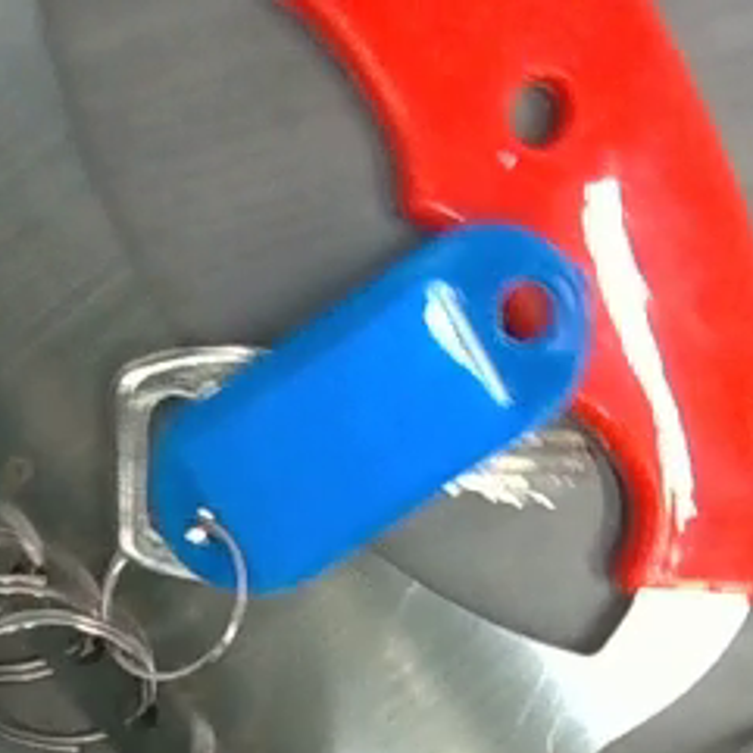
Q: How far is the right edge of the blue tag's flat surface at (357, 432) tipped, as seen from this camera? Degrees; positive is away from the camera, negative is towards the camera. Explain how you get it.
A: Normal (right, down, forward): [0.15, 0.01, -0.99]
Result: 8
